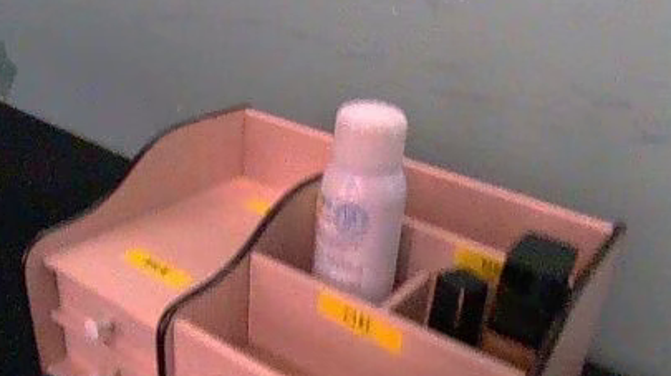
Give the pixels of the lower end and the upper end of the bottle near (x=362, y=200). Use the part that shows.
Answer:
(x=348, y=299) and (x=376, y=101)
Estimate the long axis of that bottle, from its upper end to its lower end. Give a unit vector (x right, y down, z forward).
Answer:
[-0.12, 0.93, 0.34]
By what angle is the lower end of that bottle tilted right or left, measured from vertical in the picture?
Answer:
Left by 8°.
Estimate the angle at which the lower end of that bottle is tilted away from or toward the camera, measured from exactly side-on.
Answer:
Away from the camera by 21°.
